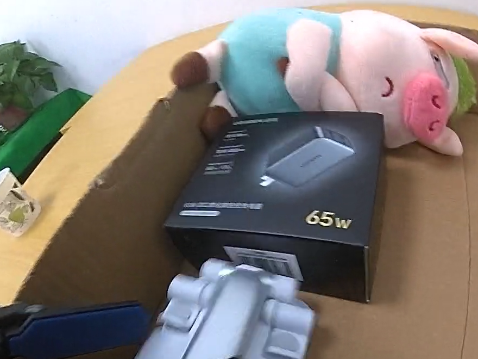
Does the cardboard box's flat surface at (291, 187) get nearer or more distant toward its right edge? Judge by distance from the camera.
nearer
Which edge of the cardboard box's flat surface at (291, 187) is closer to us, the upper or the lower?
lower
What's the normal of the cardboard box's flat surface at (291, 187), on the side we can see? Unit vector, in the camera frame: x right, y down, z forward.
x=-0.34, y=-0.72, z=-0.60
